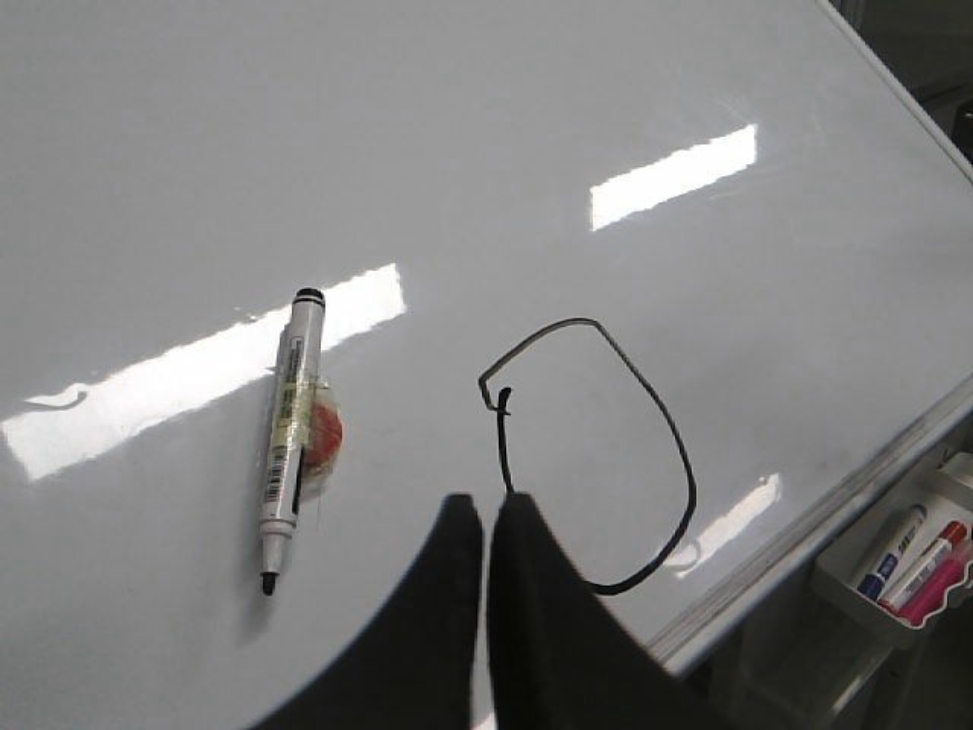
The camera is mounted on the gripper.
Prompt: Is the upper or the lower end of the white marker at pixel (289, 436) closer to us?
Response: lower

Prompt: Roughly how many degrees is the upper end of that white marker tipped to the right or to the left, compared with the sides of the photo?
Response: right by 8°

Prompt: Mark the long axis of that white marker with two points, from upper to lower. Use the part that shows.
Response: (310, 288) and (267, 595)

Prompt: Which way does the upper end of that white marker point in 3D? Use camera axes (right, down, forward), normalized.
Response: x=-0.02, y=-0.85, z=0.53

